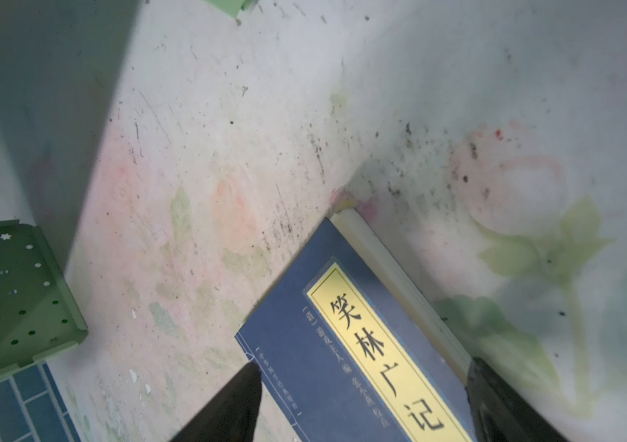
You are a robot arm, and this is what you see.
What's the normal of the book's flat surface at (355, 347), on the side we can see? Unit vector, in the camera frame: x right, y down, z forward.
[-0.64, 0.16, -0.75]
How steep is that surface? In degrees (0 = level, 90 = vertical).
2°
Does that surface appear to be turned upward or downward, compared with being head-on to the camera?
Down
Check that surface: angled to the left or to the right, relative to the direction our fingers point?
Left
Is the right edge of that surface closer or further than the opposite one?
Closer
